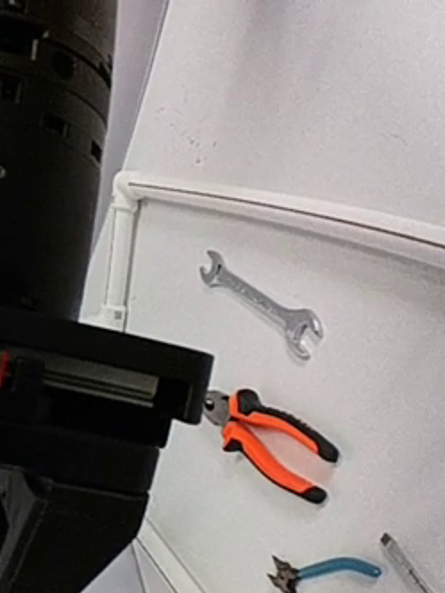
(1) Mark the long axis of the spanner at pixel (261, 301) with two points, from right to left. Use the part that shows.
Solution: (319, 341) and (201, 264)
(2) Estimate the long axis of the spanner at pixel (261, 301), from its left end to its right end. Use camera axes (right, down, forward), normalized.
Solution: [0.54, 0.34, -0.77]
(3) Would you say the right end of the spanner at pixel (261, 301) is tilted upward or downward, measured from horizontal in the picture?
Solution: Down.
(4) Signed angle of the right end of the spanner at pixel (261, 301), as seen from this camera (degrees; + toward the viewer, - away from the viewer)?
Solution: 48
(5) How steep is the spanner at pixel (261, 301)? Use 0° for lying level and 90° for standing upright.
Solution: 0 degrees.
